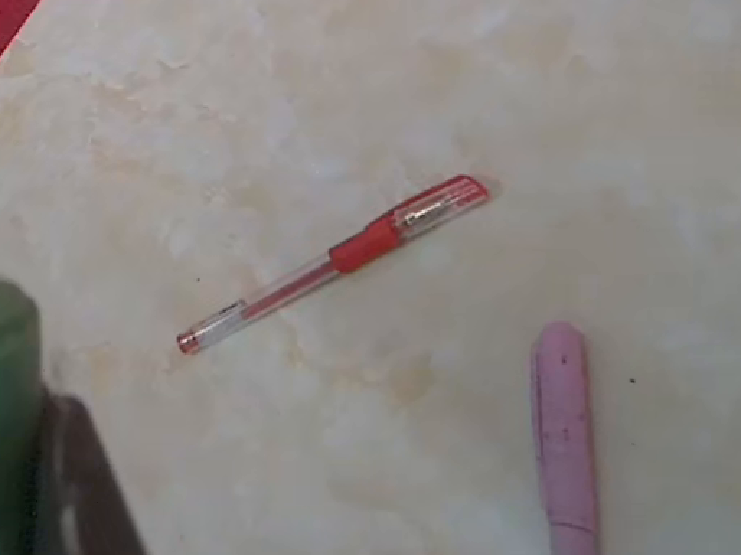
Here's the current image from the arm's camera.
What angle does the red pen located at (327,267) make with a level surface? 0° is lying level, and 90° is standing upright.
2°

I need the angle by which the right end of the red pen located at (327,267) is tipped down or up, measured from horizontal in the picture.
Up by 29°

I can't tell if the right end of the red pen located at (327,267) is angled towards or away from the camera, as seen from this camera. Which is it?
Towards the camera

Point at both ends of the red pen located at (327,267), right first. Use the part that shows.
(482,180) and (180,349)

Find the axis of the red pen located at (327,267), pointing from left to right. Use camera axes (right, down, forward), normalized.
(0.82, -0.46, -0.34)

